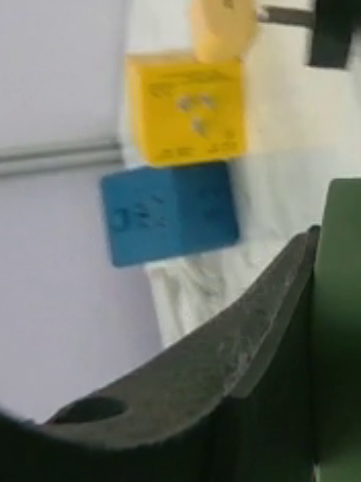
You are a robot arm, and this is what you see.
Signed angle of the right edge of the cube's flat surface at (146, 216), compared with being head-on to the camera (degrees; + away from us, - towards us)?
-39
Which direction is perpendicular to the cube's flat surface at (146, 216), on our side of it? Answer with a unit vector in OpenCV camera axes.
[-0.59, 0.07, -0.80]
